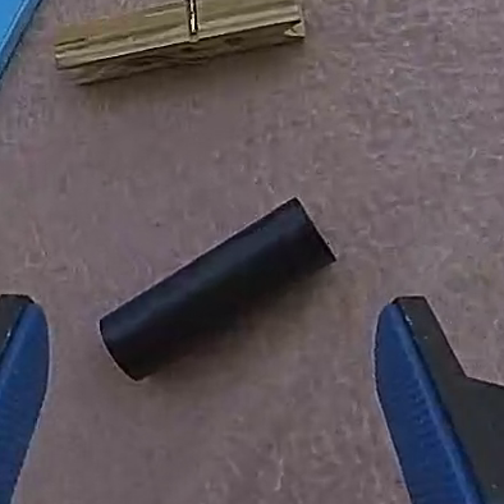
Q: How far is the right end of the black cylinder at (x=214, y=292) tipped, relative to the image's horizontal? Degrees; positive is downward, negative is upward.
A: -32
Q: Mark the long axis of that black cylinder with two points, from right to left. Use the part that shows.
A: (x=316, y=225) and (x=110, y=356)
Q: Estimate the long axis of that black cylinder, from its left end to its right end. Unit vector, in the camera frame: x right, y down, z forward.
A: x=0.84, y=-0.55, z=-0.07
